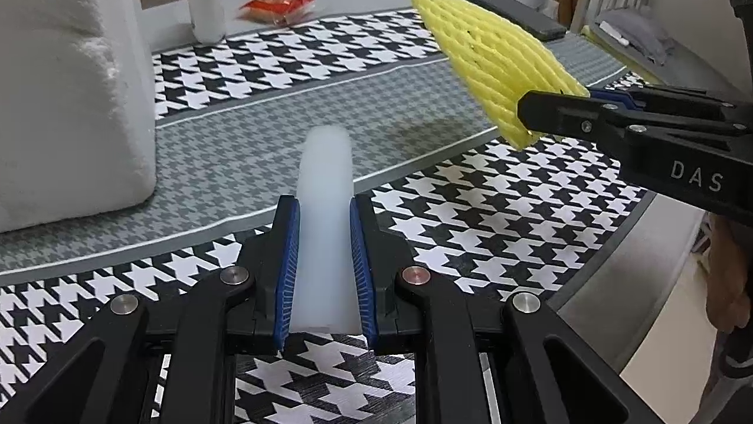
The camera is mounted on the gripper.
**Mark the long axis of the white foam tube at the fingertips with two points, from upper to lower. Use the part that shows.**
(x=324, y=126) and (x=323, y=334)

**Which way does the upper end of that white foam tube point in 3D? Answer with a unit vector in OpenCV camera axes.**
(-0.09, -0.83, 0.55)

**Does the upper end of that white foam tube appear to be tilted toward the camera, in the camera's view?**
Nope

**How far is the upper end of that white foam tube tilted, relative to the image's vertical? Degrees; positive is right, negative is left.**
0

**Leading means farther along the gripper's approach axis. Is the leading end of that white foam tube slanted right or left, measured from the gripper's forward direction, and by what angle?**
1° right

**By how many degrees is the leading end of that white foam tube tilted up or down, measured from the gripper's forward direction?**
25° up

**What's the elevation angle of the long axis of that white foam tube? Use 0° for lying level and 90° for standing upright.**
3°

